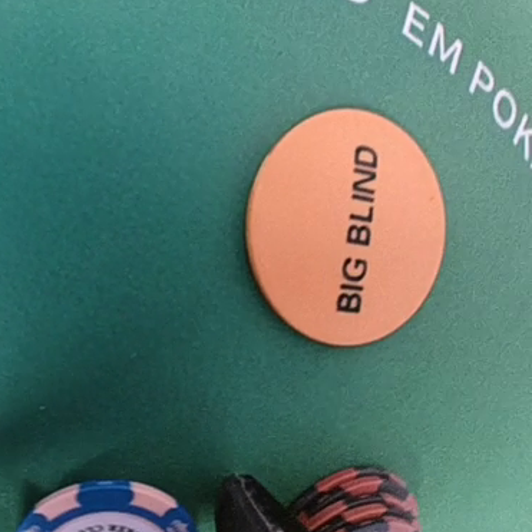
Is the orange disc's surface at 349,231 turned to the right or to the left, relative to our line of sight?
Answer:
Right
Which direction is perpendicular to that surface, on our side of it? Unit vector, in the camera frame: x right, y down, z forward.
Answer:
x=0.36, y=0.05, z=-0.93
